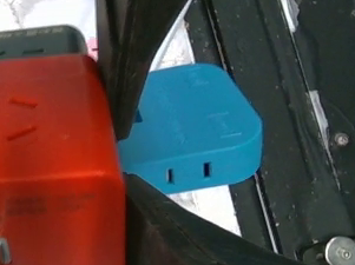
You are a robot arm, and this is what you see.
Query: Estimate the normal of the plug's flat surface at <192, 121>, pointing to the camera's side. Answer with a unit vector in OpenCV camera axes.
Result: x=0.06, y=-0.71, z=-0.70
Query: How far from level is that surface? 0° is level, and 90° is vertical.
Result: 40°
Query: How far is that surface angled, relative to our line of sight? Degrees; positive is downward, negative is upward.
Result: -46
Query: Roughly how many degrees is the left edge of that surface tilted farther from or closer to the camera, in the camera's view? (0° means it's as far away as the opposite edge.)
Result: Closer to the camera by 6°
